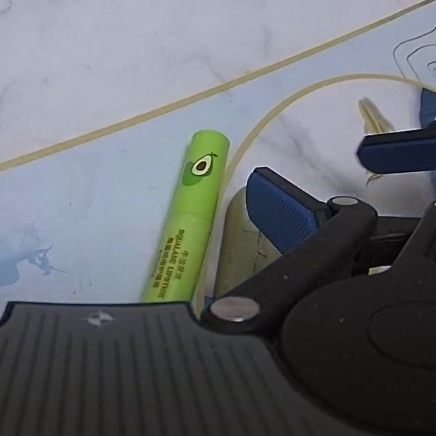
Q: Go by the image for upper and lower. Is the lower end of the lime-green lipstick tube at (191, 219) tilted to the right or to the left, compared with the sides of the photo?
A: Left
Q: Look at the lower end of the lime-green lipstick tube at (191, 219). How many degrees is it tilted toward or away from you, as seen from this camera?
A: 28° toward
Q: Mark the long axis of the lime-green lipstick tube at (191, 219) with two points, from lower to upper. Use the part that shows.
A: (167, 307) and (211, 129)
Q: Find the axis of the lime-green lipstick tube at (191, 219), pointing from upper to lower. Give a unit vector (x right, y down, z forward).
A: x=-0.16, y=0.87, z=-0.47
